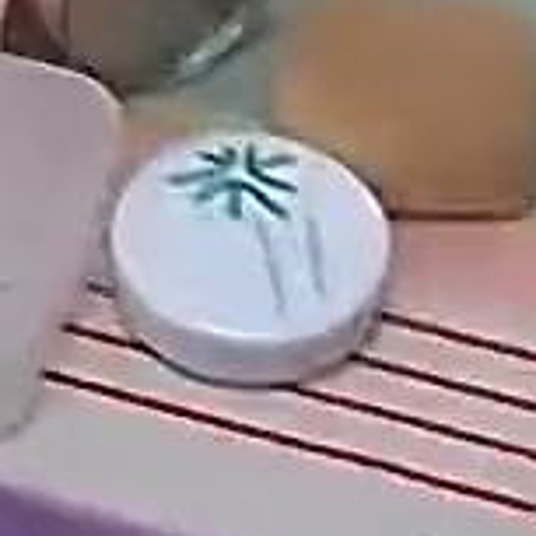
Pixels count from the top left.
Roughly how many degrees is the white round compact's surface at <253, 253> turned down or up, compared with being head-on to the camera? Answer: 40 degrees up
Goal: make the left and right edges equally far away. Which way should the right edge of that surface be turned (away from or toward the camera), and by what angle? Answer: Turn it 8 degrees toward the camera
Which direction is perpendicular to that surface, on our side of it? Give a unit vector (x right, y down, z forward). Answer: x=0.11, y=-0.63, z=-0.77
